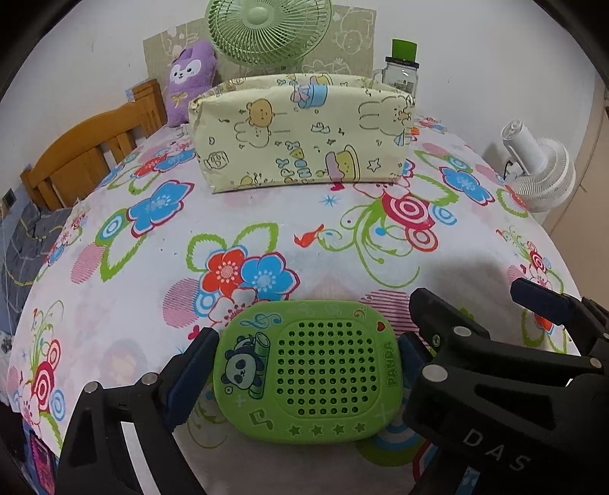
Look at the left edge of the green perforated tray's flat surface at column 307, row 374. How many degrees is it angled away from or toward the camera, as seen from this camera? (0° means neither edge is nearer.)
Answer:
0 deg
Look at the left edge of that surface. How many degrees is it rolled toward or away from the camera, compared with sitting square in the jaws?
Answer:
away by 1 deg
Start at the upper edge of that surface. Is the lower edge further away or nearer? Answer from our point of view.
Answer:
nearer
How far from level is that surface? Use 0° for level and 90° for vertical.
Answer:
1 deg
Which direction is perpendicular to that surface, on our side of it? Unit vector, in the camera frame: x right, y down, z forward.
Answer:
(0.00, -0.68, -0.74)
